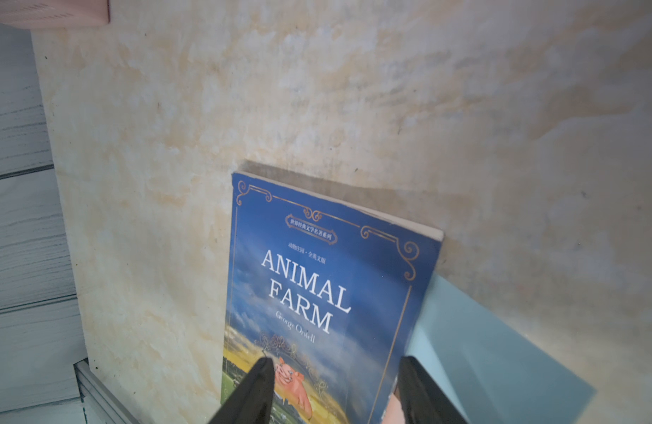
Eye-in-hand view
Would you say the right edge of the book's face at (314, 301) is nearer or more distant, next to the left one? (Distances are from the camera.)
Nearer

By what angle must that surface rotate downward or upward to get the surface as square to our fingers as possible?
Turn it down by 15 degrees

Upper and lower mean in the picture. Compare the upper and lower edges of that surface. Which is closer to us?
Upper

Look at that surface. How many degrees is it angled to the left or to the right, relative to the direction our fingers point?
Left by 29 degrees

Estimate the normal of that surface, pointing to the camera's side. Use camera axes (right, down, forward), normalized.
[-0.52, 0.14, -0.84]

